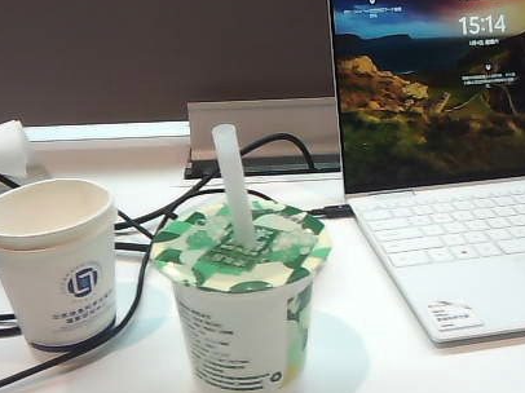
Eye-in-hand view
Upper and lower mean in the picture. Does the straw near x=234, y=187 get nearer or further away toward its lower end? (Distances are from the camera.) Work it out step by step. Ends: lower x=247, y=249; upper x=222, y=124
Axis, upper to lower (right, down, forward): (0.13, 0.82, 0.55)
Result: Further away.
